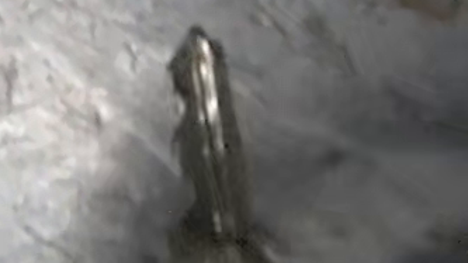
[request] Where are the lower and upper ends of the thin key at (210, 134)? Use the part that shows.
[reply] (226, 244) and (194, 29)
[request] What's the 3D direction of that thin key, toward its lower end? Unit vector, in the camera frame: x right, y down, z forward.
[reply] x=0.13, y=0.93, z=0.35
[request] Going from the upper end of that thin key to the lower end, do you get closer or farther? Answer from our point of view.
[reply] farther
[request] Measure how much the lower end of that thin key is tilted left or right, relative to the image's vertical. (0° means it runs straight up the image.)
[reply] 8 deg right
